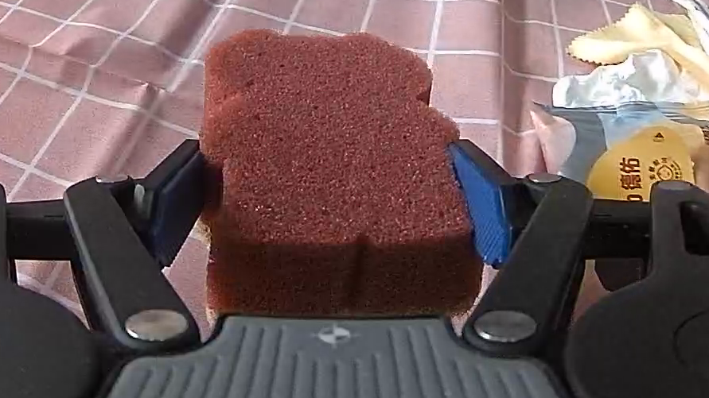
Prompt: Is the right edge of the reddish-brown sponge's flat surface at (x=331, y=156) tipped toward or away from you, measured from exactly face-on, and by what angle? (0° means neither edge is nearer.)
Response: Away from me by 7 deg.

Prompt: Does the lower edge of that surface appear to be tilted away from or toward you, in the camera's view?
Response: Toward me.

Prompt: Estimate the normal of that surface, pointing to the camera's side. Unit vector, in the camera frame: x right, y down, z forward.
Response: [0.10, -0.72, -0.68]

